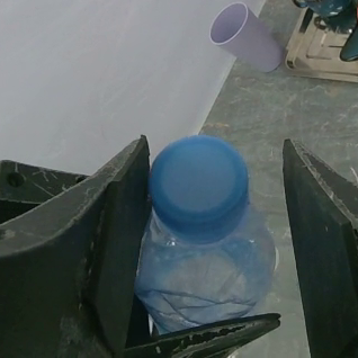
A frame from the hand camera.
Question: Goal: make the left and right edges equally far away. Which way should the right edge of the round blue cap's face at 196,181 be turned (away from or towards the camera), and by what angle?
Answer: Turn it away from the camera by 8°

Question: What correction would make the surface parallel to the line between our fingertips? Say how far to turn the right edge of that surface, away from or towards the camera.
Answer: Turn it away from the camera by 4°

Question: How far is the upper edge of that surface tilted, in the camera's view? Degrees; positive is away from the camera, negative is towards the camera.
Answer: 20

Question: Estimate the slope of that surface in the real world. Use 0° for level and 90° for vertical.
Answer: 37°

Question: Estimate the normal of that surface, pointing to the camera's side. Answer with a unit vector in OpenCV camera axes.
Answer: x=-0.16, y=-0.35, z=-0.92

